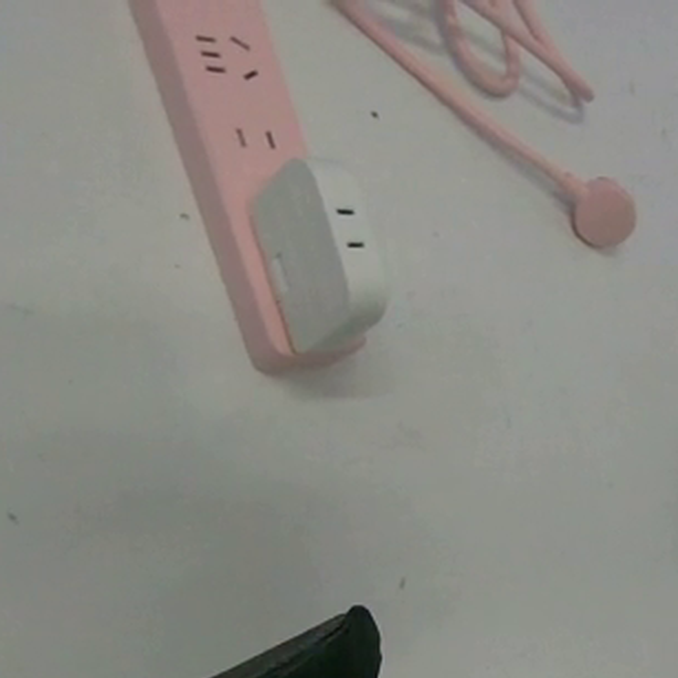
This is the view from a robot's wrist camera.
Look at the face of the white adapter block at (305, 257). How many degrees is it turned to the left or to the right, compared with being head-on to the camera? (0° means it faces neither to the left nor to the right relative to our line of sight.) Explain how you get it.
Normal (right, down, forward): x=-0.86, y=0.10, z=-0.50
Result: 61° to the left
